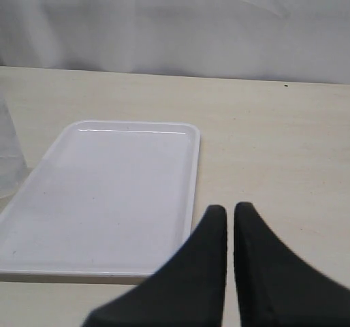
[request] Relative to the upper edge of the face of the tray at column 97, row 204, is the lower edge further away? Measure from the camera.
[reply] nope
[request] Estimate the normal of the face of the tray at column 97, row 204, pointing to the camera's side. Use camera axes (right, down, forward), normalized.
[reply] (-0.05, -0.79, -0.61)
